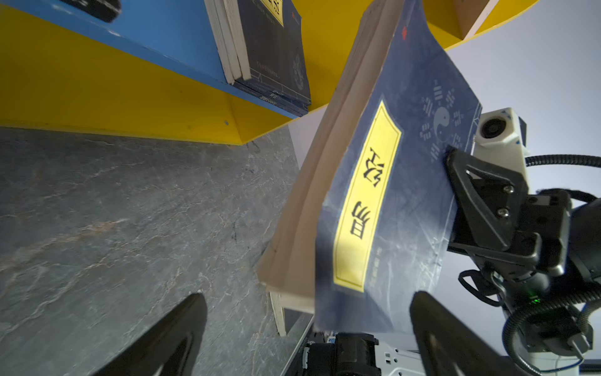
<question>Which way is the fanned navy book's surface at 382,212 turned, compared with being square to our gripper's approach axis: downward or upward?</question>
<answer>up</answer>
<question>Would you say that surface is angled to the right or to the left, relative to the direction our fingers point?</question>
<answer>right</answer>
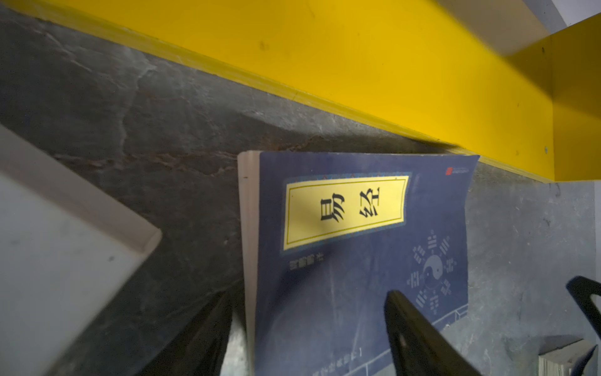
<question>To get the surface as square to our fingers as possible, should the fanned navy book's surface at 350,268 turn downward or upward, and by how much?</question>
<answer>turn it down by 23°</answer>
